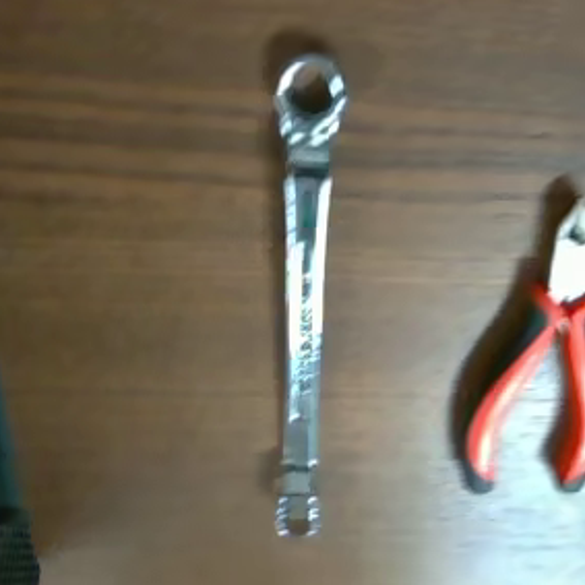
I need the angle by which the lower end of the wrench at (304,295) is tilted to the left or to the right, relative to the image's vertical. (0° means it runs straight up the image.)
1 degree left.
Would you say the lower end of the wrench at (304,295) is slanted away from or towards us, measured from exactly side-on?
Away.
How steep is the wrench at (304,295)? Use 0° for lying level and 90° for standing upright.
4 degrees.
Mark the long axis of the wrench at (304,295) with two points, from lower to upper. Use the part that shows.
(299,536) and (310,54)
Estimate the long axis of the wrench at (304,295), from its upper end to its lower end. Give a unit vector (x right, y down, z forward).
x=-0.01, y=0.88, z=0.48
